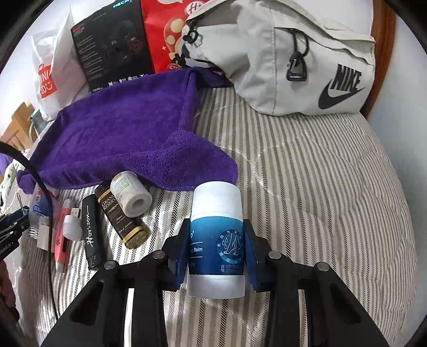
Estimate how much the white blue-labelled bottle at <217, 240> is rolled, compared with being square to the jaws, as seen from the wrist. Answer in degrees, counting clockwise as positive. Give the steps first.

Ends: upper <218, 181>; lower <215, 298>
Axis, lower to upper (right, down, forward): x=0.03, y=-0.86, z=0.51
Fingers: x=0.02, y=-0.21, z=0.98
Result: 2

